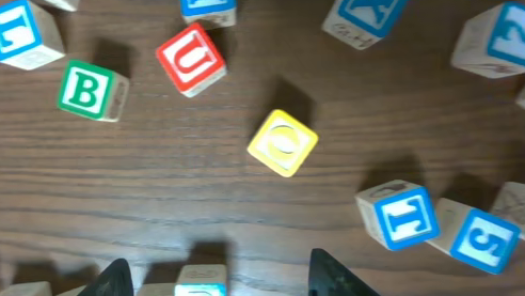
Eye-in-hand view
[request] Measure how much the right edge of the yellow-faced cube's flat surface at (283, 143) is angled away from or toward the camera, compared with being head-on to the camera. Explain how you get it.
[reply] Normal (right, down, forward): (0.07, 0.05, -1.00)
Result: away from the camera by 7 degrees
